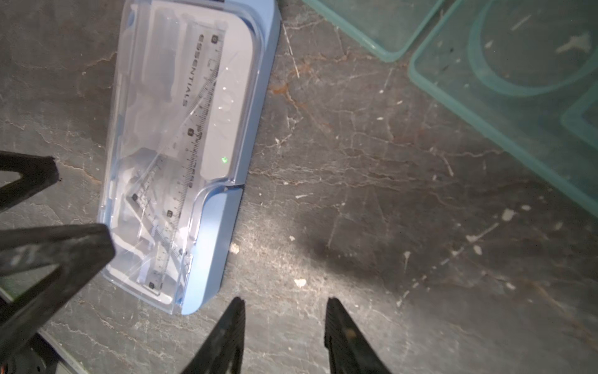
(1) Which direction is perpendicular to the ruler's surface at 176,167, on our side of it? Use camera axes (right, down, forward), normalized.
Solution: x=-0.30, y=0.11, z=-0.95
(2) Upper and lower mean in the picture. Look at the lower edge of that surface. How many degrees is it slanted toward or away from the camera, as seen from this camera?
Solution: 4 degrees away.
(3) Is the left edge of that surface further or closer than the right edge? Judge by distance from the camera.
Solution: Further.
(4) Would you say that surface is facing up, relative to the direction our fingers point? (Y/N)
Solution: Y
